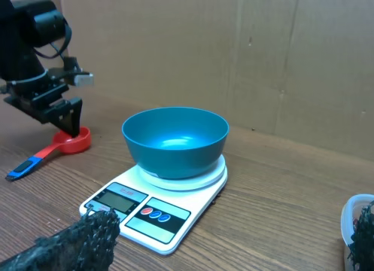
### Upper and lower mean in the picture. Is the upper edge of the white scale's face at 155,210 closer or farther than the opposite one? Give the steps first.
Normal (right, down, forward): [-0.04, -0.86, -0.51]
Result: Farther.

